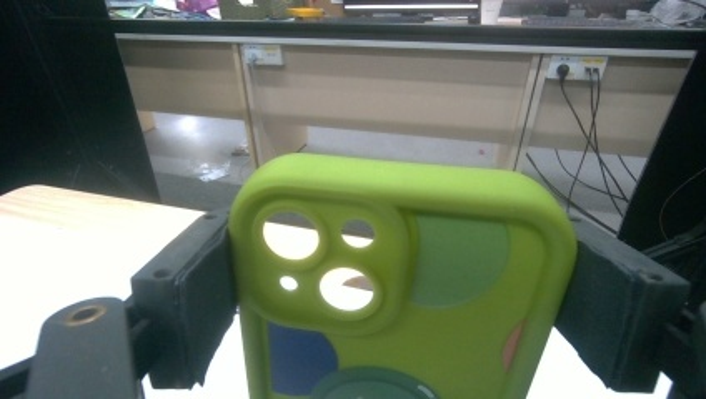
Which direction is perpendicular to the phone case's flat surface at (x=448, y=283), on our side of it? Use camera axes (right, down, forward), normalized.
(-0.10, 0.30, -0.95)
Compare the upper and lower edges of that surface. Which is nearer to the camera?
Upper
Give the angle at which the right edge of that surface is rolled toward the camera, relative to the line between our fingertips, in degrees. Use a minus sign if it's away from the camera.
6
